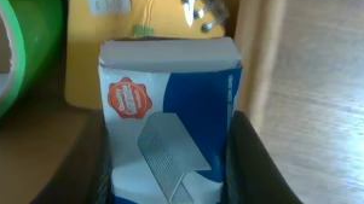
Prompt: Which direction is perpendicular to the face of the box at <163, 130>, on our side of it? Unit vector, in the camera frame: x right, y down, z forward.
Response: x=-0.03, y=0.43, z=-0.90

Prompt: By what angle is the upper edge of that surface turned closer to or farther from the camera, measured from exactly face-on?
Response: Closer to the camera by 29°

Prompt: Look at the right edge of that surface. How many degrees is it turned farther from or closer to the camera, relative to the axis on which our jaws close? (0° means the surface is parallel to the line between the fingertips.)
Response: Closer to the camera by 3°

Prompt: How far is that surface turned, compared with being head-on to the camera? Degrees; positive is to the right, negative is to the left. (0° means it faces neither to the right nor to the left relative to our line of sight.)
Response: -5

